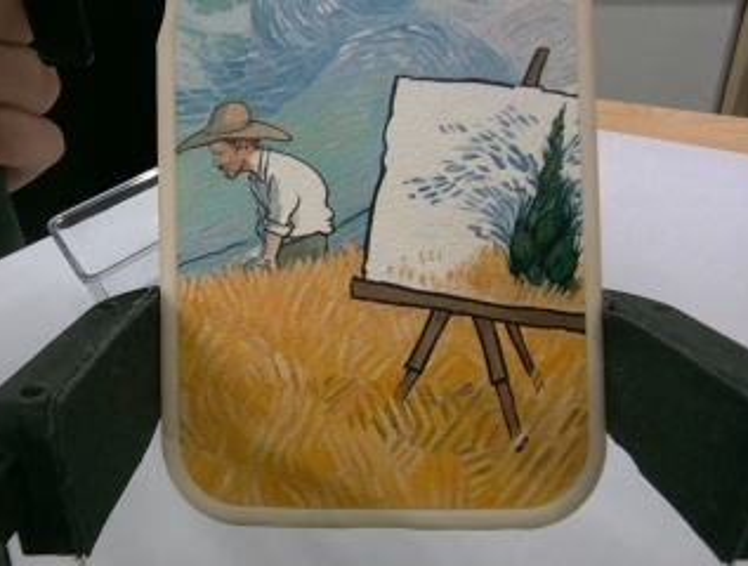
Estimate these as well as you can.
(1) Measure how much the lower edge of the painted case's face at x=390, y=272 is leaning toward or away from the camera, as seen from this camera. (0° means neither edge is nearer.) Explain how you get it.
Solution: Normal (right, down, forward): [0.05, -0.04, -1.00]
Result: 3 deg toward the camera
